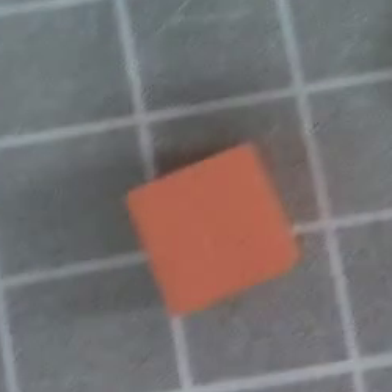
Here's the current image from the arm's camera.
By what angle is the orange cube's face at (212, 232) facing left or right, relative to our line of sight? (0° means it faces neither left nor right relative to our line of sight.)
Left by 6 deg

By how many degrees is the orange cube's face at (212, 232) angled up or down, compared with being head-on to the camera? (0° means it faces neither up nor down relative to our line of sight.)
Down by 4 deg

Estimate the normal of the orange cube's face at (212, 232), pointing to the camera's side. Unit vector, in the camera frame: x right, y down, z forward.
(-0.12, 0.04, -0.99)

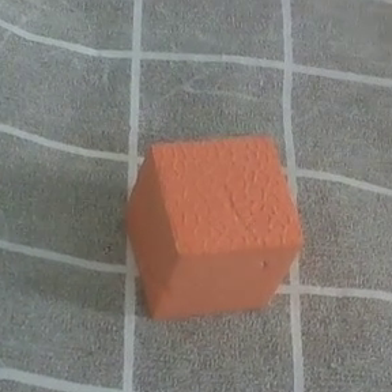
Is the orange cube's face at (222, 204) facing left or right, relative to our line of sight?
Right

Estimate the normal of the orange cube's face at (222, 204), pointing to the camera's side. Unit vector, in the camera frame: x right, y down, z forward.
(0.26, -0.55, -0.80)

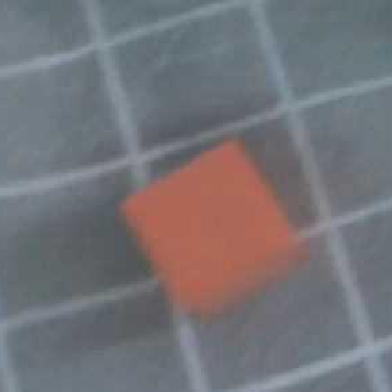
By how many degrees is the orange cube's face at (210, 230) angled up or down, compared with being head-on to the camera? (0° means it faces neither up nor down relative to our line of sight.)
Up by 9 deg

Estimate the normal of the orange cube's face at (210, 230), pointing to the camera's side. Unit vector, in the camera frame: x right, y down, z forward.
(-0.16, -0.19, -0.97)

